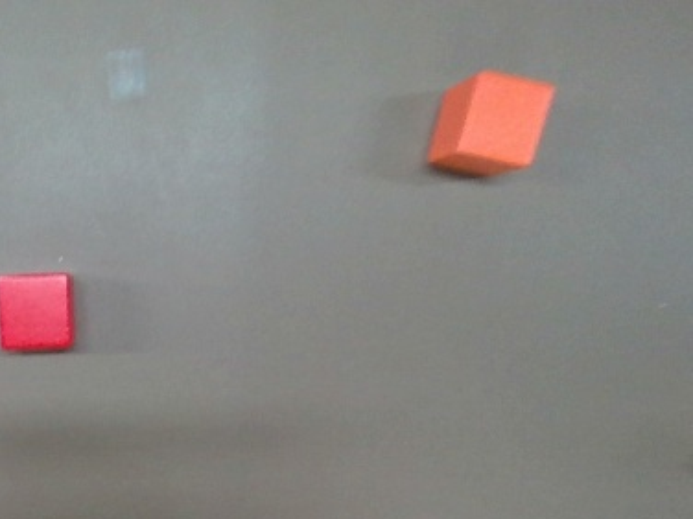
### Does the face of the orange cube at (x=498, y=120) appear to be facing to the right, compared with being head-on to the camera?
yep

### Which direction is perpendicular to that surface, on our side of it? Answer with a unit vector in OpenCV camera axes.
x=0.27, y=0.09, z=-0.96

